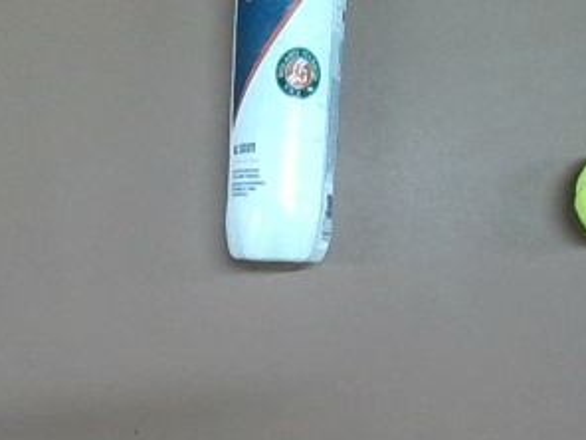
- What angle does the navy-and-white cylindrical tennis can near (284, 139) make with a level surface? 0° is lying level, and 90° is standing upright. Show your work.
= Ends: lower (282, 262); upper (286, 0)
Axis, upper to lower (right, down, forward): (-0.01, 1.00, -0.05)
Up: (0.04, -0.06, -1.00)
Result: 1°
